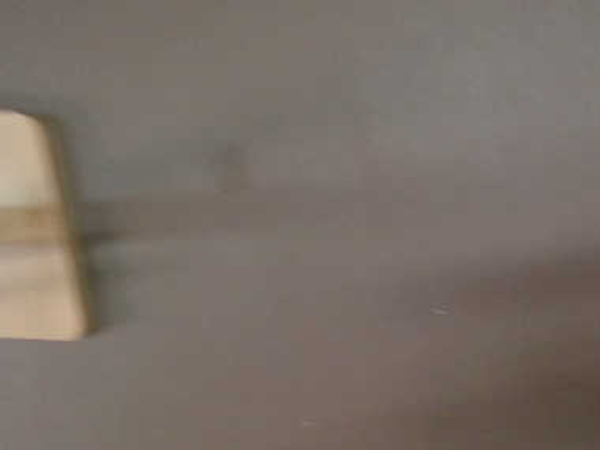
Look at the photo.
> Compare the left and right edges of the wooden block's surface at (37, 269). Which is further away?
the left edge
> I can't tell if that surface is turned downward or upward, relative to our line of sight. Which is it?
downward
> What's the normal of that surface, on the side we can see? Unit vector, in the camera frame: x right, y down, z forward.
x=-0.39, y=0.13, z=-0.91
